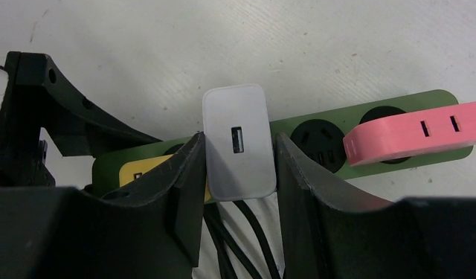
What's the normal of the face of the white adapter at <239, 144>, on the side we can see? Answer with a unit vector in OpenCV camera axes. (-0.05, -0.15, -0.99)
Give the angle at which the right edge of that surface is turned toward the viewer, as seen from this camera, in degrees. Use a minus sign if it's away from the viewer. 2
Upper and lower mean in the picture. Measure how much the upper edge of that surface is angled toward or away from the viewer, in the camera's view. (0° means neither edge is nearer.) 8° away
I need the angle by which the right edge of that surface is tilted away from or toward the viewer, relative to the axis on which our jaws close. 1° toward
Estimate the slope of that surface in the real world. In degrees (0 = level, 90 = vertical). 19°
